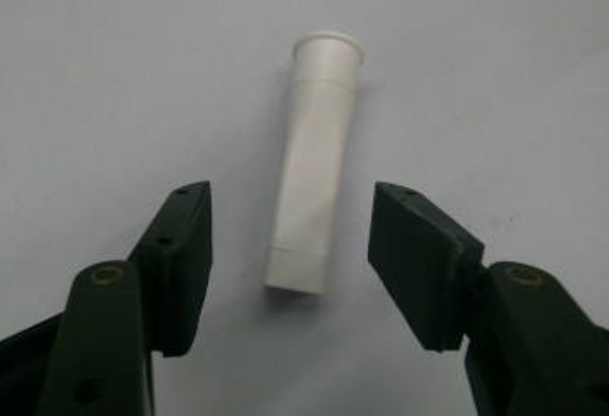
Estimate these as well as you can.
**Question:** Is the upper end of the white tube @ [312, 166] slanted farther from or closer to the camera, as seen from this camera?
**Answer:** farther

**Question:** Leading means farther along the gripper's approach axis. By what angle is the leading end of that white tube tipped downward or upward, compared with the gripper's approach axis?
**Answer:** up by 64°

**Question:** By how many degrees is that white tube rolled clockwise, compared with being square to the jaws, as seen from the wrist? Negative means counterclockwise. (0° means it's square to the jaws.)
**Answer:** 9

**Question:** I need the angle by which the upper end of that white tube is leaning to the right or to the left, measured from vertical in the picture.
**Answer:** right by 7°

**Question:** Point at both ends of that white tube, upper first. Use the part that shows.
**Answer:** [329, 31] and [297, 290]

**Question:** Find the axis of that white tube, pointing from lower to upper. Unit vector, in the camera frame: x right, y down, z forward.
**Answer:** x=0.12, y=-0.98, z=0.15

